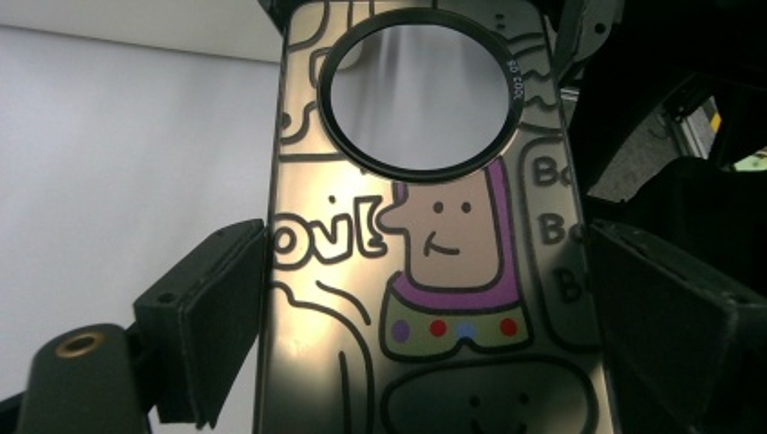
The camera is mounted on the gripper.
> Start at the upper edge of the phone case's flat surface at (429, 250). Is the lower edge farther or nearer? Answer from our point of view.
Nearer
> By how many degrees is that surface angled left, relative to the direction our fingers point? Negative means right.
-1
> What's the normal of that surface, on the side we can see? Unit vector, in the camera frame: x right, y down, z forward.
[0.01, -0.36, -0.93]
